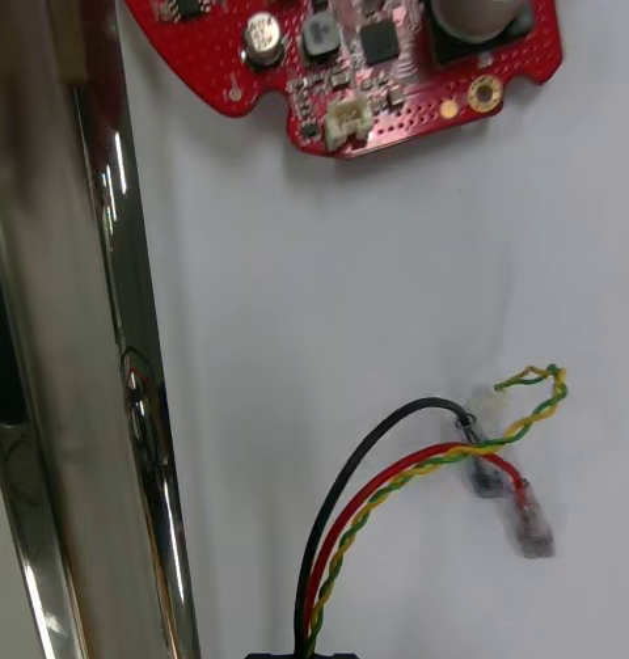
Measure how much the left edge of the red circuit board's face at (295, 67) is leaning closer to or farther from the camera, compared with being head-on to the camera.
farther by 2°
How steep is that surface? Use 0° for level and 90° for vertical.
7°
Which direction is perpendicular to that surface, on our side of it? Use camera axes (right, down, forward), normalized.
(0.00, 0.15, -0.99)
